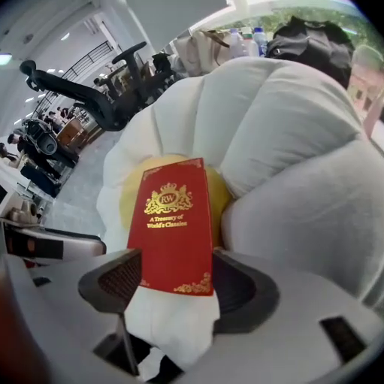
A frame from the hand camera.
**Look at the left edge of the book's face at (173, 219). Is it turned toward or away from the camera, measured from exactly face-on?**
Away from the camera

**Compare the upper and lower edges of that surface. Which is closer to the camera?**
The lower edge

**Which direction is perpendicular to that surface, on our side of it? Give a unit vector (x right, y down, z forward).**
x=-0.23, y=-0.50, z=-0.83

